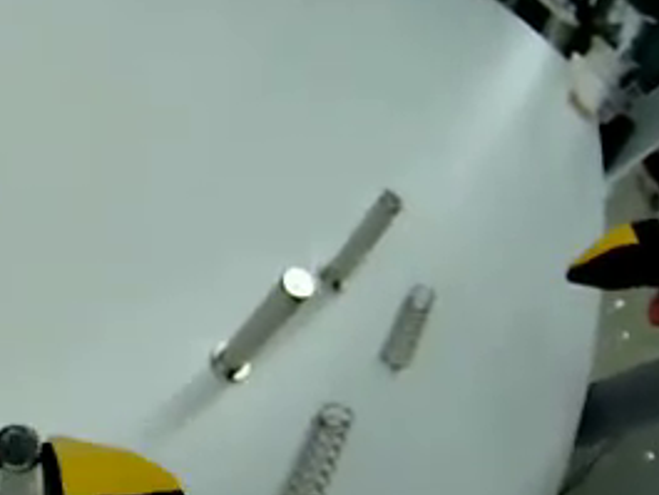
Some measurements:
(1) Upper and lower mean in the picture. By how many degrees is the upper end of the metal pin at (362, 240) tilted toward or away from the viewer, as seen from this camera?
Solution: toward by 35 deg
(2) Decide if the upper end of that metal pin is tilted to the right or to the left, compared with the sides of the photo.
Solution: right
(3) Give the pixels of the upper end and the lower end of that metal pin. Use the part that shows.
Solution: (396, 194) and (327, 285)
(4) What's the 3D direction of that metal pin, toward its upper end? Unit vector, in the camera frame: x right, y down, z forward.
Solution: [0.50, -0.63, -0.60]
